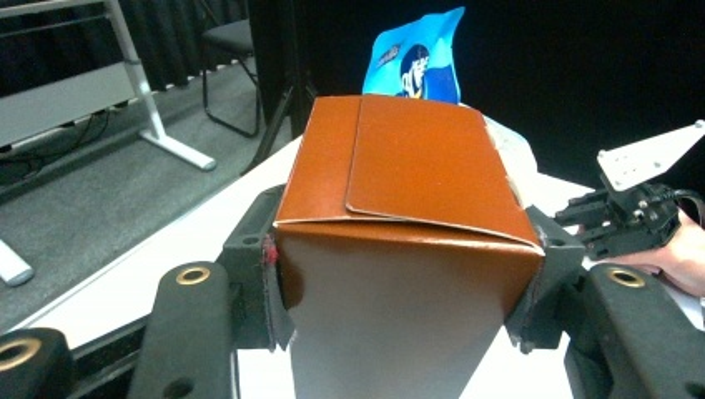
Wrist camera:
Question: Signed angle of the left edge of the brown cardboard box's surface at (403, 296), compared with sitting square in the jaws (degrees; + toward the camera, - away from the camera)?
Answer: -3

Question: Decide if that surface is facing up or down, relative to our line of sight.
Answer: Down.

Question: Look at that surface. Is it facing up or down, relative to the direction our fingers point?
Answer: Down.

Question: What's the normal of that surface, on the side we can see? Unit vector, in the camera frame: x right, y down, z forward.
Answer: x=-0.06, y=0.58, z=-0.81

